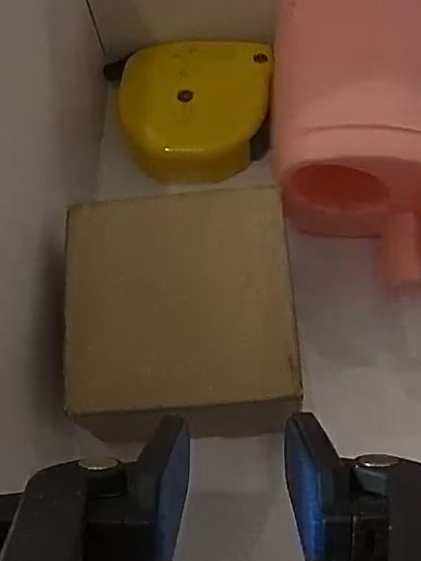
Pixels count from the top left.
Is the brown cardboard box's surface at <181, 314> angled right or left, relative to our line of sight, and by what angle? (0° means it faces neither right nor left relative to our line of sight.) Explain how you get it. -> Normal (right, down, forward): [-0.07, -0.39, -0.92]
Result: 6 degrees left.
